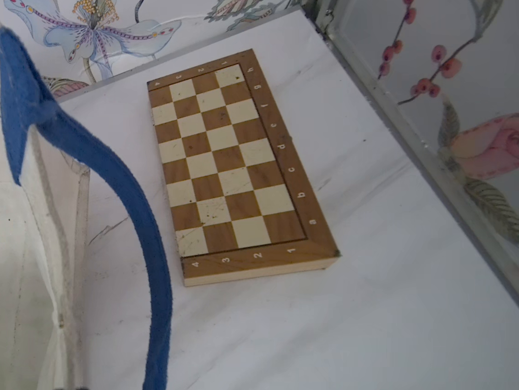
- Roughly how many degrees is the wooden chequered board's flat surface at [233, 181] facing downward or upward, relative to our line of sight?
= 31° up
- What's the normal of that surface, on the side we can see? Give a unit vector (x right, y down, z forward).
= (0.14, -0.48, -0.86)
